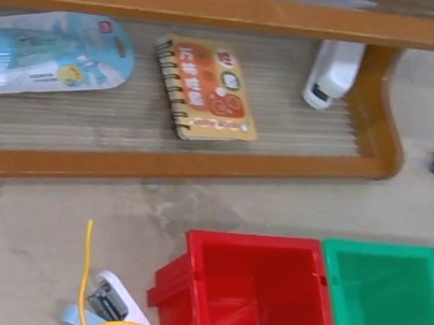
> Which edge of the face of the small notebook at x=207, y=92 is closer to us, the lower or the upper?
lower
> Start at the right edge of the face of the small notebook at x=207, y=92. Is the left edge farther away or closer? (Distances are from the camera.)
closer
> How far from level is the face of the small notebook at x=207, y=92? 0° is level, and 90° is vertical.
2°
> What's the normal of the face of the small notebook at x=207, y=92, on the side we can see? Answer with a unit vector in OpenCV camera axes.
x=0.54, y=-0.45, z=-0.71
